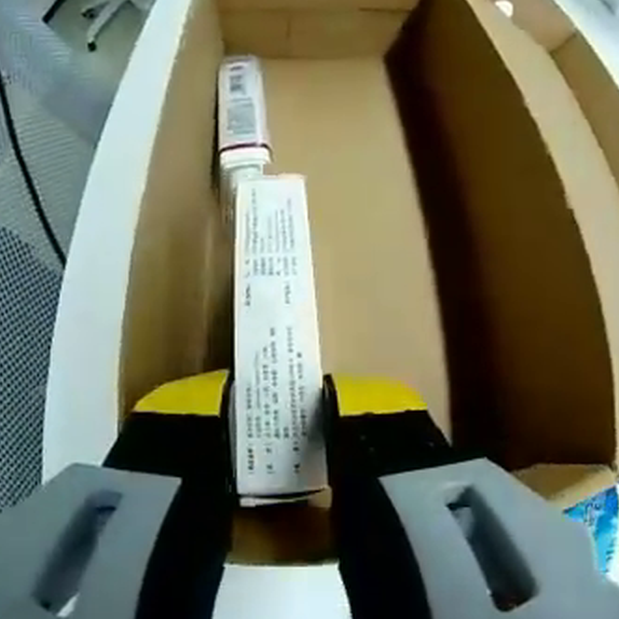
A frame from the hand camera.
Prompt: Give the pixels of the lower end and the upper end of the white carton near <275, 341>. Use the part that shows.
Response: <279, 504> and <271, 176>

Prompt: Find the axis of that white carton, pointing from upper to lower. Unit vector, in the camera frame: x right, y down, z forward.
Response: x=0.07, y=0.91, z=-0.41

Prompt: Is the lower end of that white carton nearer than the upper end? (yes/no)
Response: yes

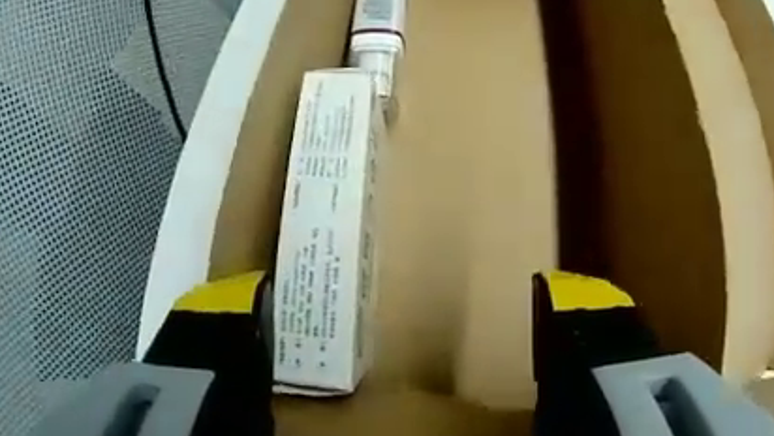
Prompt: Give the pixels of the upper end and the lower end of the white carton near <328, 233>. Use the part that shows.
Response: <342, 68> and <322, 395>

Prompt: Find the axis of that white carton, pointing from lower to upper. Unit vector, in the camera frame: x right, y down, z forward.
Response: x=0.02, y=-0.98, z=0.21

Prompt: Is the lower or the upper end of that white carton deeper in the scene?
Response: upper

